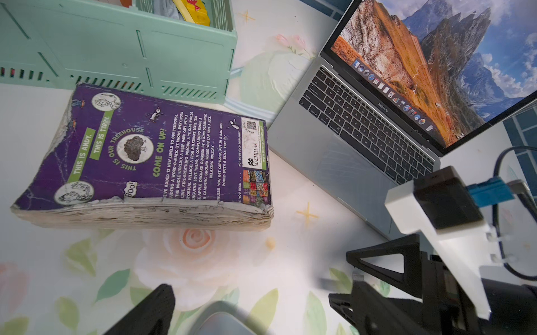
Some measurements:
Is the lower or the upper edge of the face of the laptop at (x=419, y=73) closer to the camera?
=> the upper edge
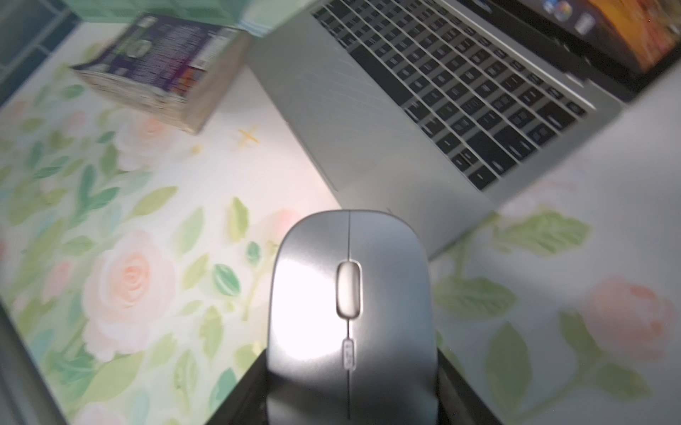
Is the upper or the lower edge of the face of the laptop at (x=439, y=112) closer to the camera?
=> the lower edge
